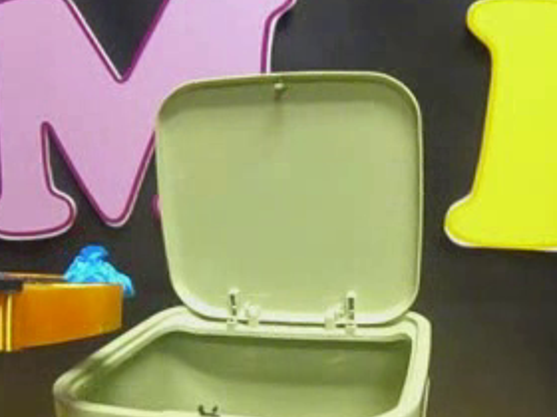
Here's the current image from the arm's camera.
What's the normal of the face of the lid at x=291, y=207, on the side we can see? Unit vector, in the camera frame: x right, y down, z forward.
[-0.30, 0.17, -0.94]

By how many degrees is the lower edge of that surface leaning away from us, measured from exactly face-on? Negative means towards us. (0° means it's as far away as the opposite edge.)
10

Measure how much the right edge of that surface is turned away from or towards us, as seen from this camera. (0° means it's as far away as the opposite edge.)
towards by 17 degrees

